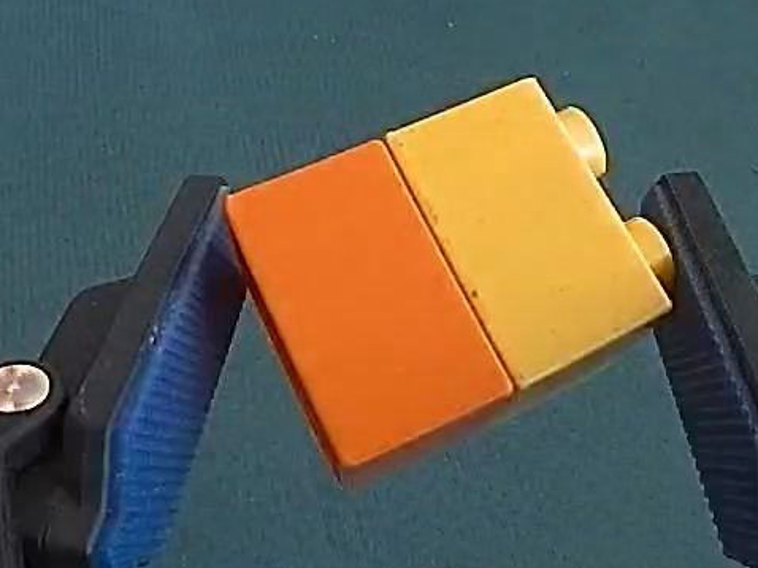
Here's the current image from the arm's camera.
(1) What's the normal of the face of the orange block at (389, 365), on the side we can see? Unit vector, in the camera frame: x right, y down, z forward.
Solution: x=-0.05, y=-0.19, z=-0.98
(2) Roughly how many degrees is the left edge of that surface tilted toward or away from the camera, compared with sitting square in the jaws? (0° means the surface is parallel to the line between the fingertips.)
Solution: 0°
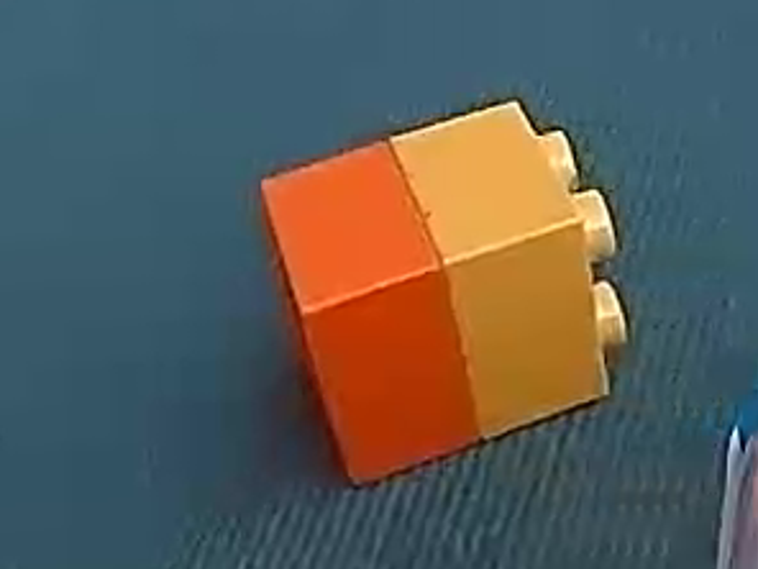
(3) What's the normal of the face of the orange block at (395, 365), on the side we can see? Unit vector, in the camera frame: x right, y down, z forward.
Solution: x=0.22, y=0.54, z=-0.82
